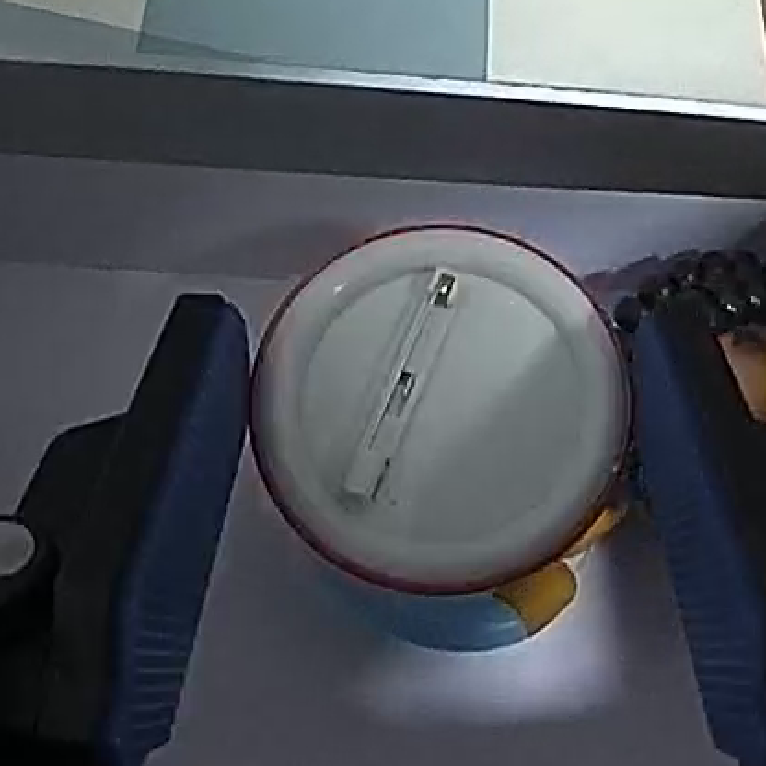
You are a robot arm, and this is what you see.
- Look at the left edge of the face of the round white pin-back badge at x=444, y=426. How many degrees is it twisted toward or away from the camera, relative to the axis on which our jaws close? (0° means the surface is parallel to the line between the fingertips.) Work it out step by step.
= Normal (right, down, forward): (-0.05, -0.18, -0.98)
Line between the fingertips: (1.00, 0.01, -0.03)
Result: 1° away
